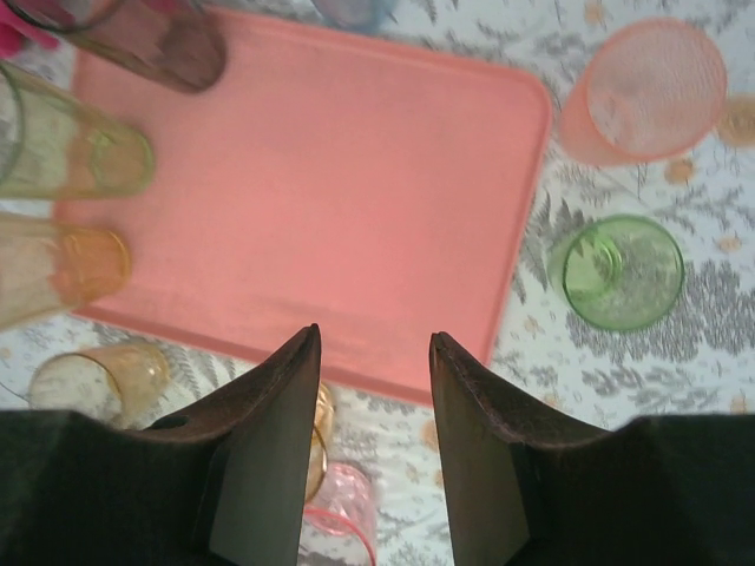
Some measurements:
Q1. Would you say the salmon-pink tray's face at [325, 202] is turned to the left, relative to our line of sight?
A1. Yes

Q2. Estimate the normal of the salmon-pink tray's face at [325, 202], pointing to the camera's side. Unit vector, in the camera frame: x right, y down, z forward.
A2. x=-0.10, y=0.09, z=-0.99

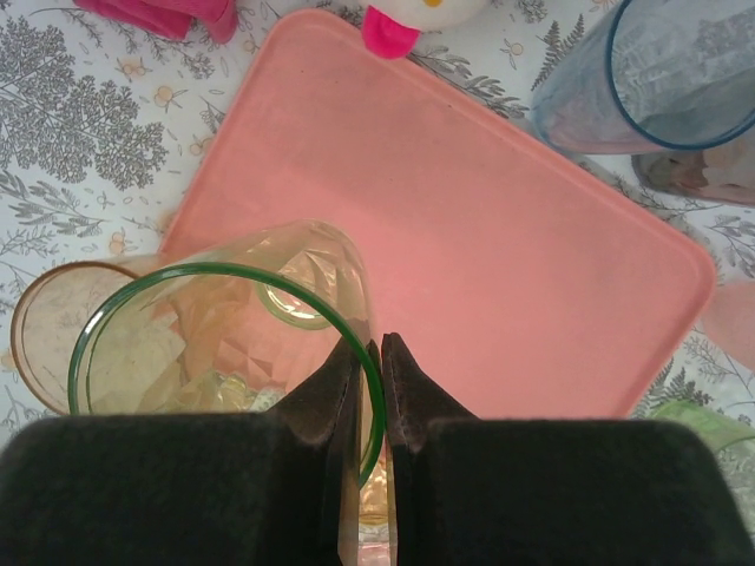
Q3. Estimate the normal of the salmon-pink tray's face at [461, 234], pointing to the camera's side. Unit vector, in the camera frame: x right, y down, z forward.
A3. x=0.00, y=0.17, z=-0.98

